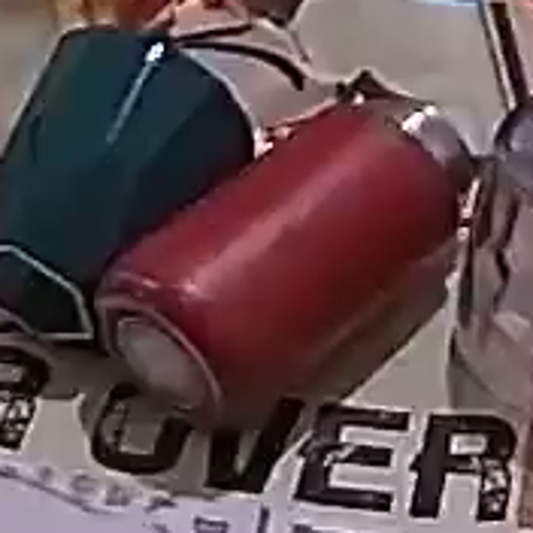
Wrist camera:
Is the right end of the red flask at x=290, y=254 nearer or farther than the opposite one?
farther
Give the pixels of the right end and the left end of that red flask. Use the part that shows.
x=445, y=118 and x=133, y=385
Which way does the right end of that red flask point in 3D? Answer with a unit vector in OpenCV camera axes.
(0.65, -0.58, 0.48)
